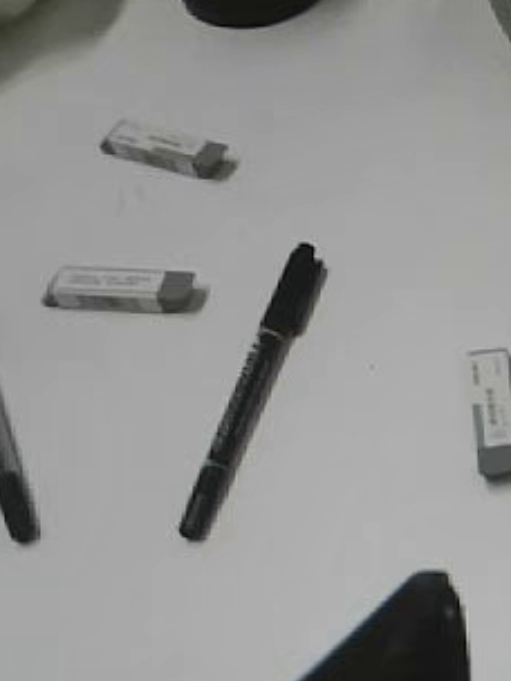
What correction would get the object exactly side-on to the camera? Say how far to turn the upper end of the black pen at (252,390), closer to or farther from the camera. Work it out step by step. Ends: upper (313,247); lower (189,539)
Axis, lower to upper (right, down, forward): [0.33, -0.79, 0.52]
Result: Turn it closer to the camera by 30°
